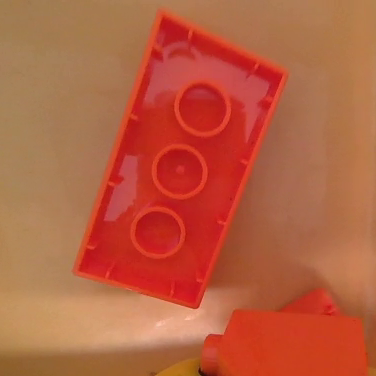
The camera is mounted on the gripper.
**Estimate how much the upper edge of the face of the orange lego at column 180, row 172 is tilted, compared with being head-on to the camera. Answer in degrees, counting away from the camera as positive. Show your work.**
Normal (right, down, forward): [-0.04, 0.10, -0.99]
Result: -4

